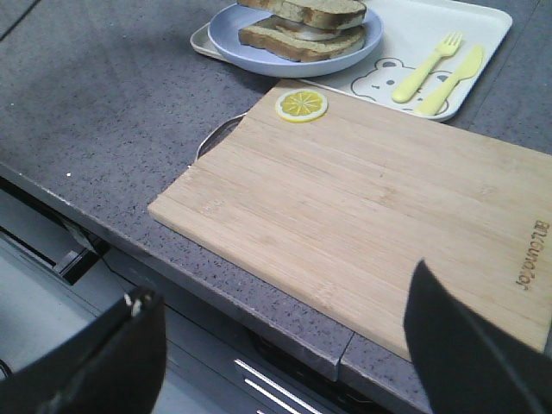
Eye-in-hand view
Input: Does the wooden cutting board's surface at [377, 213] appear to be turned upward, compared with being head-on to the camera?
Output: Yep
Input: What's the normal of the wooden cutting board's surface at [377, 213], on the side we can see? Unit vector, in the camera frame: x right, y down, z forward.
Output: x=-0.09, y=-0.63, z=-0.77
